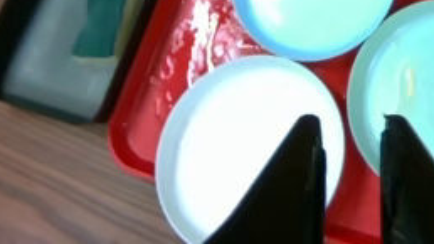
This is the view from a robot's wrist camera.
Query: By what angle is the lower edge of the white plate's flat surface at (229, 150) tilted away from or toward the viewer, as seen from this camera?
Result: Toward by 5 degrees.
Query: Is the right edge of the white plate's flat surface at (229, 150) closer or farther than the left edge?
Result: Closer.
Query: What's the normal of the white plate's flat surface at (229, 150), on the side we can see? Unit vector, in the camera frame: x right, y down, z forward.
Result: x=-0.39, y=-0.12, z=-0.91
